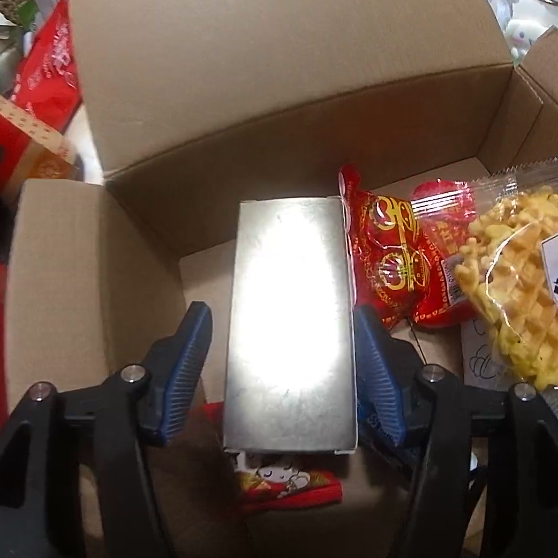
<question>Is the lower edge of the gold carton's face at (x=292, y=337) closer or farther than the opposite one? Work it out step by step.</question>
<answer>Normal (right, down, forward): [-0.08, -0.36, -0.93]
Result: closer</answer>
